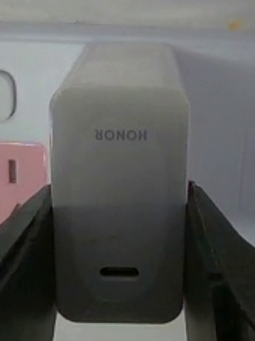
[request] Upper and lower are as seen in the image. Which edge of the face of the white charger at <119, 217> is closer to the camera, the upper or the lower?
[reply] The upper edge
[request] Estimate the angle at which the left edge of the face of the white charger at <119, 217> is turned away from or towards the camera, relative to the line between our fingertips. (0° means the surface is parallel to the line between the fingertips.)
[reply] Towards the camera by 3°
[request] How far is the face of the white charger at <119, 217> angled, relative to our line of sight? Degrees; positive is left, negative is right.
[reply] 0
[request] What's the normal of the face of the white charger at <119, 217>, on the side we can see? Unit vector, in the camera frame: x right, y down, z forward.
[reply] [0.02, 0.31, -0.95]
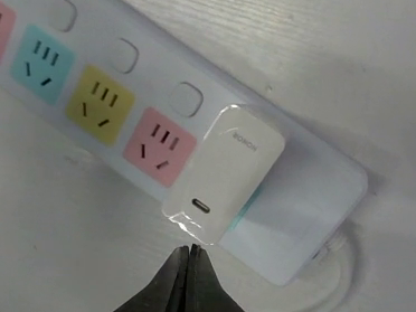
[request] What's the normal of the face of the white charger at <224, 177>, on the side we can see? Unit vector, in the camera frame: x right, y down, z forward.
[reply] [-0.28, 0.14, -0.95]
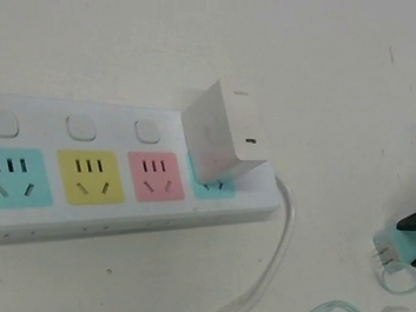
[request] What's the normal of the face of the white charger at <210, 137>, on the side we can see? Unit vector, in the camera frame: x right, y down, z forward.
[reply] [-0.84, 0.05, -0.54]
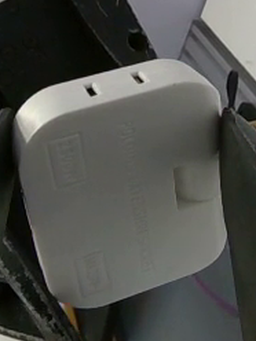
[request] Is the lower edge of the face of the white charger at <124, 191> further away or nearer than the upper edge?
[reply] Further away
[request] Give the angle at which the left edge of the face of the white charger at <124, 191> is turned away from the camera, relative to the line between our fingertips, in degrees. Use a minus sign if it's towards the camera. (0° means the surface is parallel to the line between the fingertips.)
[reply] -16
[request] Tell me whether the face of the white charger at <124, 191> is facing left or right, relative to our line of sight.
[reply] Right
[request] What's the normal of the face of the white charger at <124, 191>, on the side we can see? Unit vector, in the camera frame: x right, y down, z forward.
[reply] [0.25, 0.49, -0.83]
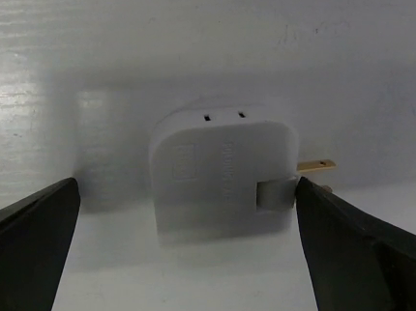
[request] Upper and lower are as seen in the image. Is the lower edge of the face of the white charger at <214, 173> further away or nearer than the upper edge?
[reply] Further away
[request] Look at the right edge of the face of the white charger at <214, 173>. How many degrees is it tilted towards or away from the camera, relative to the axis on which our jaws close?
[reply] Away from the camera by 7°
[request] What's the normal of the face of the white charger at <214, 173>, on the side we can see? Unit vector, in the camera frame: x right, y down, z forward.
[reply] [0.13, 0.44, -0.89]
